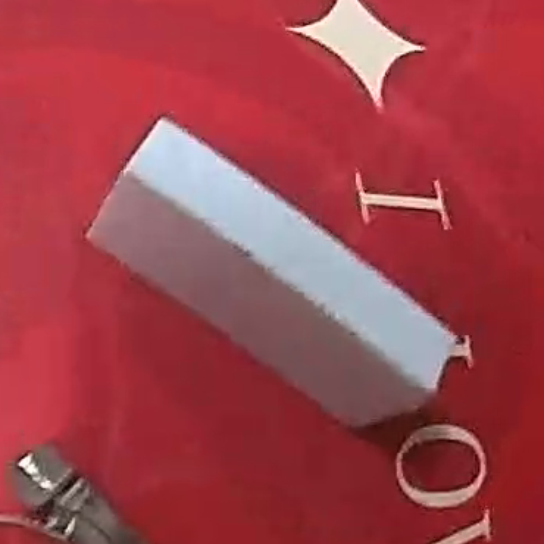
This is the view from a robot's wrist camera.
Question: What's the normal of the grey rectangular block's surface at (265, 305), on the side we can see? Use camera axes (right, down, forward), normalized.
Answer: x=-0.43, y=0.75, z=-0.51

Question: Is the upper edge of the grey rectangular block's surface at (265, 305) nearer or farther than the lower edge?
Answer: Nearer

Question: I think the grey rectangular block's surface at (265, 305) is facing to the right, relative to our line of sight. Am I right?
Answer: No

